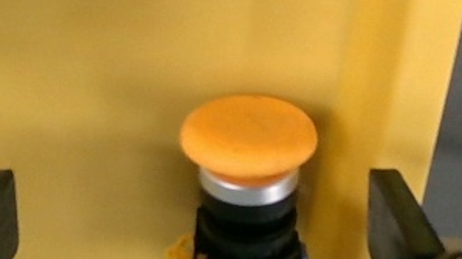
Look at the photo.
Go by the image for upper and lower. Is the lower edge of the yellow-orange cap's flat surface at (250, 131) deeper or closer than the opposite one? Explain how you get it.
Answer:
Normal (right, down, forward): x=0.01, y=-0.76, z=-0.65
Result: Closer
